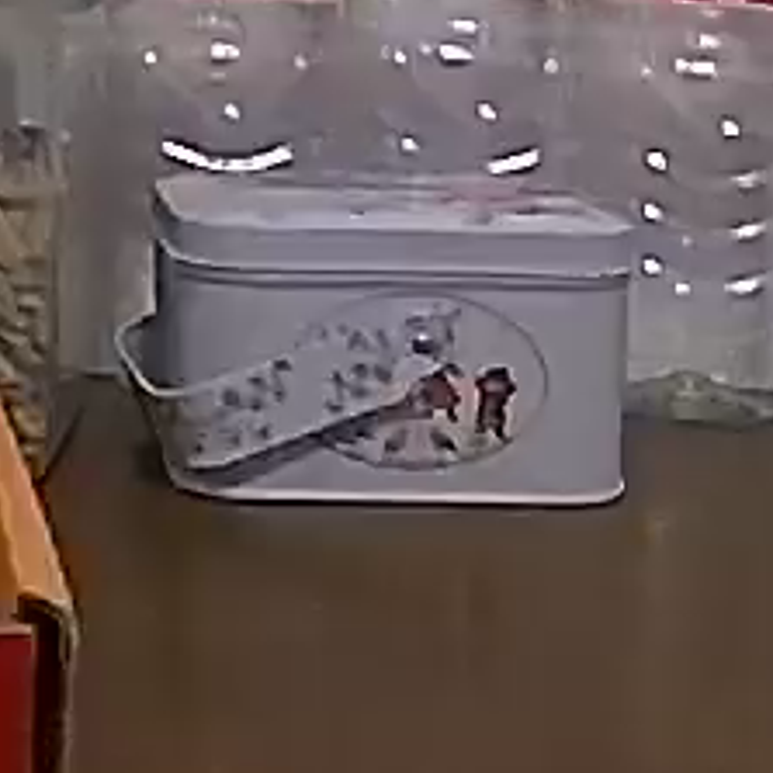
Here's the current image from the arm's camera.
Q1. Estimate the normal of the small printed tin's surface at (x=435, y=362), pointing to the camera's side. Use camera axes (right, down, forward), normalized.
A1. [0.24, 0.18, -0.96]

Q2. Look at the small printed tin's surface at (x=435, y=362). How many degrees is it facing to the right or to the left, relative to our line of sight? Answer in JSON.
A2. {"direction": "right", "degrees": 15}

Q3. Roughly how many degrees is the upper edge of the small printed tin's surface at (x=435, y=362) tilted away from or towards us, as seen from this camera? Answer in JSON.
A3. {"direction": "towards", "degrees": 10}

